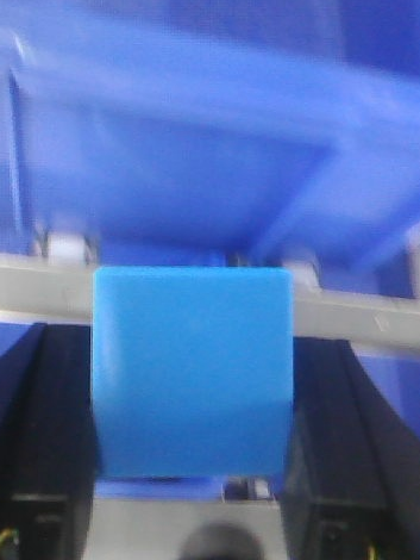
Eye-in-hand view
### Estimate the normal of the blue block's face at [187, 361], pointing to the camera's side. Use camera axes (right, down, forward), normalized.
(0.13, 0.08, -0.99)

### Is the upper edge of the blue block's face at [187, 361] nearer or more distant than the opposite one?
nearer

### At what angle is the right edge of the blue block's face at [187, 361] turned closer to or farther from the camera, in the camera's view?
farther by 5 deg

